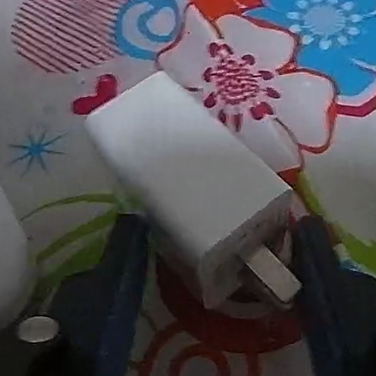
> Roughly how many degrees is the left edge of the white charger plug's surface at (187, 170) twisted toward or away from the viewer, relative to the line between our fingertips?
3 degrees away
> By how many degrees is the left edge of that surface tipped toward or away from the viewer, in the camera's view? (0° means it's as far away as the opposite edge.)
7 degrees away
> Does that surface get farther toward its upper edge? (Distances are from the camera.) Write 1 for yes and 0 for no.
1
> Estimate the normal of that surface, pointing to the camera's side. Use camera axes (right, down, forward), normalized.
(-0.11, -0.44, -0.89)
